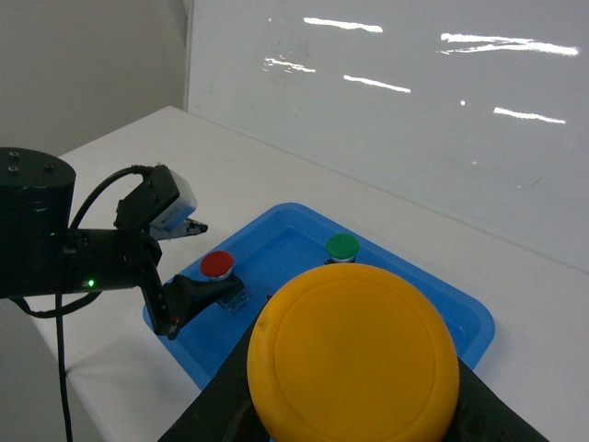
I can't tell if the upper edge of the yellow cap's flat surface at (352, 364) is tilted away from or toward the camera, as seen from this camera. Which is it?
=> away from the camera
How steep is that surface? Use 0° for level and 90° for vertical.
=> 19 deg
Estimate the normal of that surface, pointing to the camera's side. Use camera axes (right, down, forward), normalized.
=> x=0.01, y=-0.51, z=-0.86
